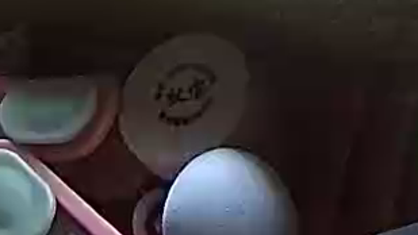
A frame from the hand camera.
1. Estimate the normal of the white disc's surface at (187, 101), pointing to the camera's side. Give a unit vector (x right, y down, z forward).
[-0.41, -0.50, -0.77]
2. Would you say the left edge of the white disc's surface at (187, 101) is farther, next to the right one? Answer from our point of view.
yes
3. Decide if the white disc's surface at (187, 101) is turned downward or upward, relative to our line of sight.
upward
